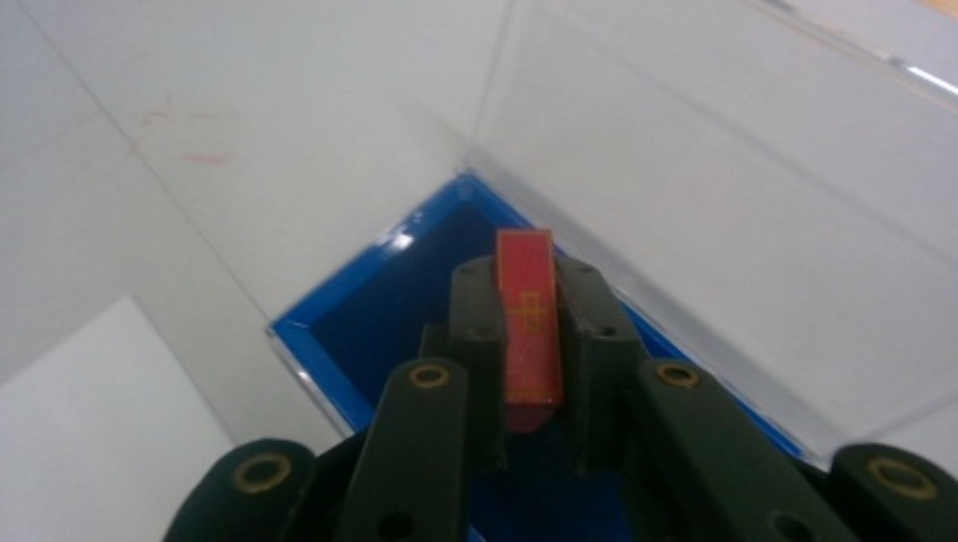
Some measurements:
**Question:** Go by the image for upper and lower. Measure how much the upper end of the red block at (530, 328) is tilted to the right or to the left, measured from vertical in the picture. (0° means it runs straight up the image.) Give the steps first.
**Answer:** Ends: upper (525, 230); lower (536, 432)
Result: Left by 3 degrees

